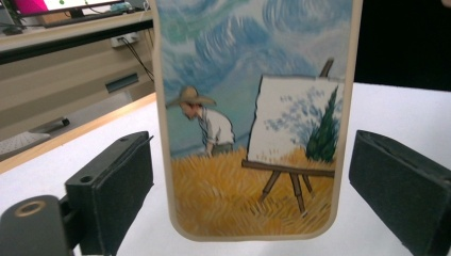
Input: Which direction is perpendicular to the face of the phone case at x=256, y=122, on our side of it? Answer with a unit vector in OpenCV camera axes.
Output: (-0.02, 0.28, -0.96)
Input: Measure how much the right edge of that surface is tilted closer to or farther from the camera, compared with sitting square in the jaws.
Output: Closer to the camera by 1°.
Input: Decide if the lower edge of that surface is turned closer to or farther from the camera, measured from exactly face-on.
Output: Farther from the camera.
